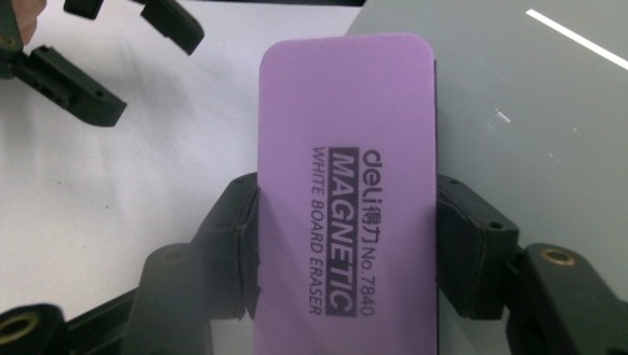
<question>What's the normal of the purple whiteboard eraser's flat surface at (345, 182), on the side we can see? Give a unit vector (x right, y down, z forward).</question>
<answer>(-0.14, 0.01, -0.99)</answer>
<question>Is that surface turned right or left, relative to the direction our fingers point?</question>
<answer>Left.</answer>
